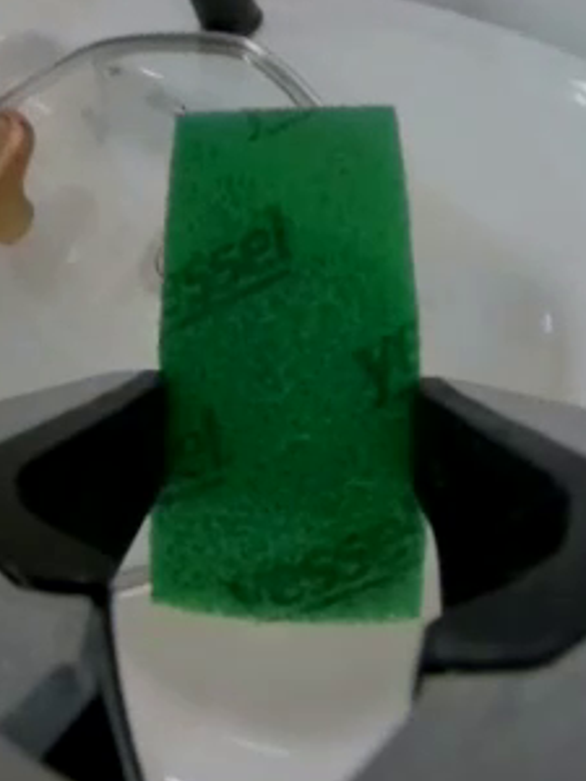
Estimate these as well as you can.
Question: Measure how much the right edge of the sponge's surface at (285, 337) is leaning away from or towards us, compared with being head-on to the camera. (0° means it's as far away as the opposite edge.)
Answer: Towards us by 4°

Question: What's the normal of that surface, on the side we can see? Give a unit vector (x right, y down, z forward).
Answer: [-0.06, 0.17, -0.98]

